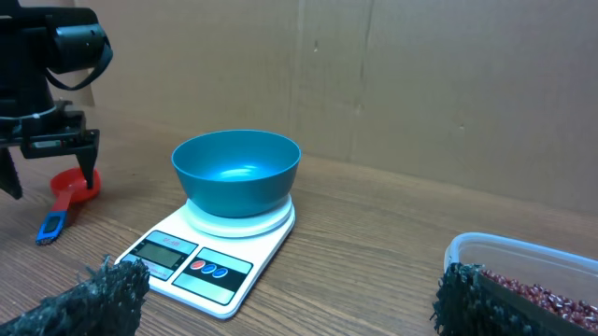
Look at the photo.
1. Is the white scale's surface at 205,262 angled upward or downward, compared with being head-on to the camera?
Up.
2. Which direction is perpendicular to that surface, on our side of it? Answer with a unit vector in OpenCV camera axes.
x=0.02, y=-0.85, z=-0.52
